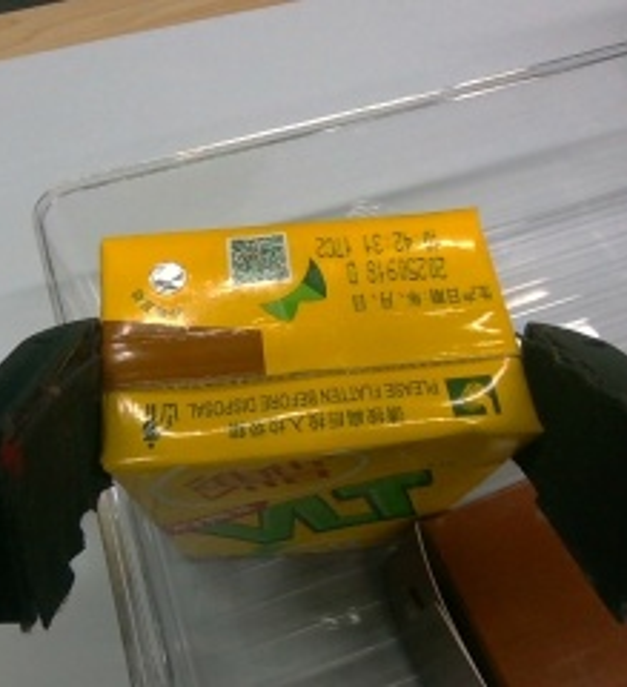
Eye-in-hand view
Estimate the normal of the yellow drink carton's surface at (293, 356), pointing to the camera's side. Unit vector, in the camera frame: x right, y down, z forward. [0.06, -0.35, -0.93]
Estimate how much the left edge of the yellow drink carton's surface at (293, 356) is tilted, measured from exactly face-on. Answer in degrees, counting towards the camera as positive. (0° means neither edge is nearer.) 2
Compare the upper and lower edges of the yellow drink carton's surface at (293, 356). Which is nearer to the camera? The lower edge
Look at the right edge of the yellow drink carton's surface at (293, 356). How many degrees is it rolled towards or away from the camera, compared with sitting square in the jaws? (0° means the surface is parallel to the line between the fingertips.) 2° towards the camera
